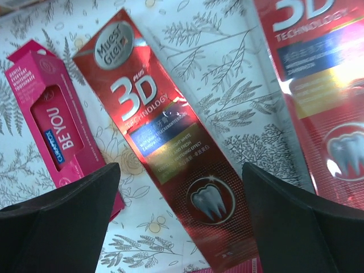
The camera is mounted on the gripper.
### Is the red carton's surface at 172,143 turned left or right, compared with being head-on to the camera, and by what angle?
17° left.

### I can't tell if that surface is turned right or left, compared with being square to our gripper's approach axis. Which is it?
Left.

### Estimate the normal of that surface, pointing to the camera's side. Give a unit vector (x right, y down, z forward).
x=-0.25, y=0.09, z=-0.96

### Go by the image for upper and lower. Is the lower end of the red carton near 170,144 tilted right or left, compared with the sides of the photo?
Right.

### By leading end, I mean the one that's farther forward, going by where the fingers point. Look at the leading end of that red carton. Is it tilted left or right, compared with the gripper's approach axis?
Left.

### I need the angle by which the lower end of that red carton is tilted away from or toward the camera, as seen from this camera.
4° toward the camera.

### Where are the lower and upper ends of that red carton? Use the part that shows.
244,263 and 96,24

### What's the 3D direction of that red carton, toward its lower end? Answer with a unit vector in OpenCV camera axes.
x=0.53, y=0.85, z=-0.06

